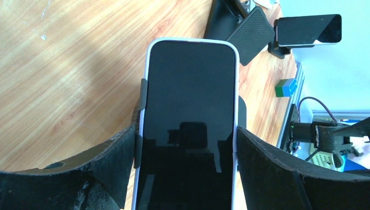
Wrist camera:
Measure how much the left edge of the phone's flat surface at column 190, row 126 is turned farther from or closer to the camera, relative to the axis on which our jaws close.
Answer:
0 degrees
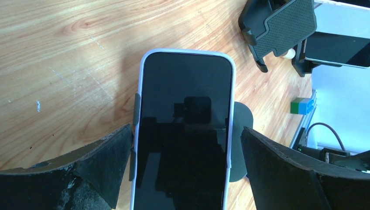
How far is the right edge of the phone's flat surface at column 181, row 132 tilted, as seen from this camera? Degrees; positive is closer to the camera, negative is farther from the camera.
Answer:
-3
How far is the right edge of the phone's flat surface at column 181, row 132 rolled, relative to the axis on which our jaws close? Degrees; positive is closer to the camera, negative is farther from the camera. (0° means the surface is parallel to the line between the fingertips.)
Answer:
-4
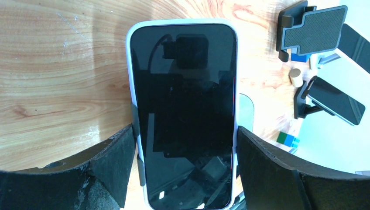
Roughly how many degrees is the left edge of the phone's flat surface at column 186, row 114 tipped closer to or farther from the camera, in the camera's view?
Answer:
1 degree closer to the camera
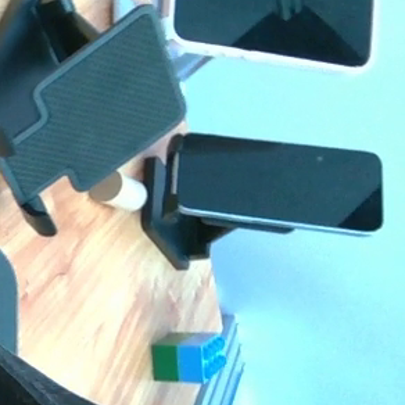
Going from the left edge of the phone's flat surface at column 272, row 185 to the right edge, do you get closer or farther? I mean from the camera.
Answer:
Farther
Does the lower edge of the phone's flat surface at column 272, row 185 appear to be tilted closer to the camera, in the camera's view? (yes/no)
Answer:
Yes
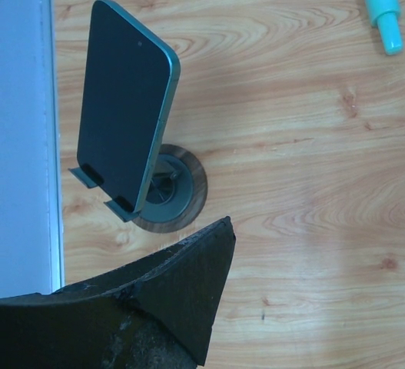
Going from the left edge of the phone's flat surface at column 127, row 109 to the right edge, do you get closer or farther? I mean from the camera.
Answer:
Closer
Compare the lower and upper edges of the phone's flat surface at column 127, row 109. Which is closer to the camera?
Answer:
The upper edge
